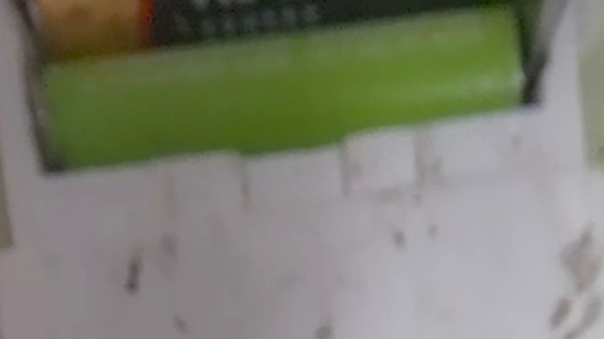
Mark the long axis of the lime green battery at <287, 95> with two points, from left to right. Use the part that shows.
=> <42, 116> and <523, 74>
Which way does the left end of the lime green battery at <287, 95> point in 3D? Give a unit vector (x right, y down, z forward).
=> [-0.99, 0.11, 0.06]
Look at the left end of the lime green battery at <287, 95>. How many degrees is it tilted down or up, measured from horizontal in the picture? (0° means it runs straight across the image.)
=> down by 5 degrees
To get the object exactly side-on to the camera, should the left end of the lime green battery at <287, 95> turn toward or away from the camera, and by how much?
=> turn it toward the camera by 4 degrees
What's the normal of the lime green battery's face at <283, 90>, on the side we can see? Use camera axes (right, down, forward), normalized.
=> [-0.10, -0.44, -0.89]
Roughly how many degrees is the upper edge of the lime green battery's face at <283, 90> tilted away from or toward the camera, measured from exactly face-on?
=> away from the camera by 30 degrees
